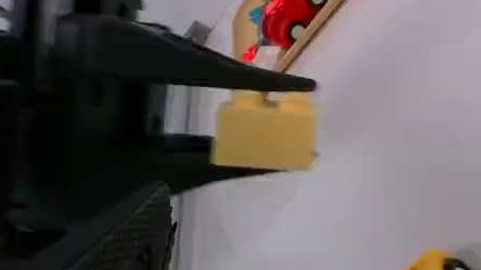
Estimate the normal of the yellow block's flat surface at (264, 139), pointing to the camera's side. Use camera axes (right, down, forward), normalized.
(-0.07, 0.17, -0.98)

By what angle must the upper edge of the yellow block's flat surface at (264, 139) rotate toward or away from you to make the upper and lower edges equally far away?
turn it 11 degrees away from me

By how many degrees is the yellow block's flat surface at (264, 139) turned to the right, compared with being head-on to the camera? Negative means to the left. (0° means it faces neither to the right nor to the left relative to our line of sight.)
-1

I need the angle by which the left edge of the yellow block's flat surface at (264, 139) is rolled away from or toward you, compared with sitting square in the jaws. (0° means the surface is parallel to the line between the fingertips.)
8 degrees toward

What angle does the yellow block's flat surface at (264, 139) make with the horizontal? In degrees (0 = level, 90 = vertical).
66 degrees

